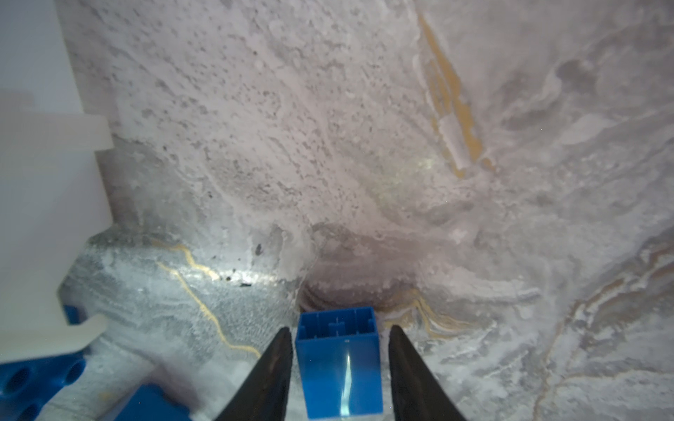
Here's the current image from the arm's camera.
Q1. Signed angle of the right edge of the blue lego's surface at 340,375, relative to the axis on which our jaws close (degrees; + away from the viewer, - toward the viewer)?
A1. 1

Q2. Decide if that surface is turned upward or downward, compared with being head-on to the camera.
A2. Down

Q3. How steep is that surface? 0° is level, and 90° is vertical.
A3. 1°

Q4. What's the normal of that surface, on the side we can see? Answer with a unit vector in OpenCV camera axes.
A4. [0.01, 0.28, -0.96]

